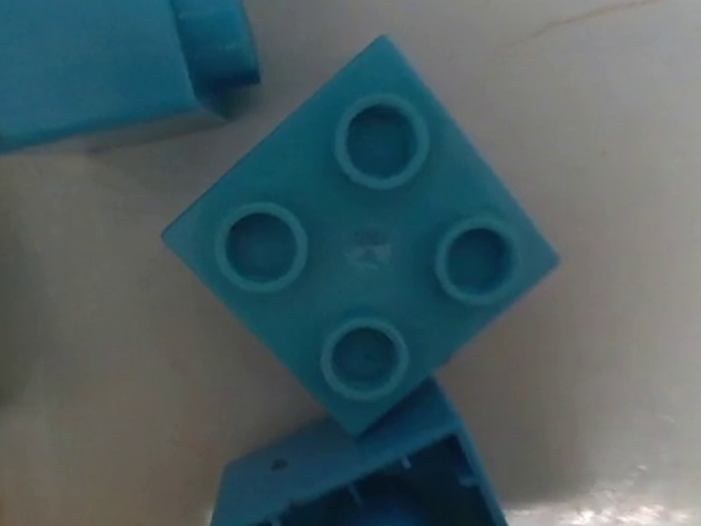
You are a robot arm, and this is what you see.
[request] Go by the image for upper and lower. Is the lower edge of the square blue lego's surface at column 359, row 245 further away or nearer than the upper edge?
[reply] Further away
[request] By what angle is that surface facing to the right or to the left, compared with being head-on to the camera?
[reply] 5 degrees right
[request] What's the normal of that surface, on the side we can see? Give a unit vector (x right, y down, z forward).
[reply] x=0.07, y=0.16, z=-0.98
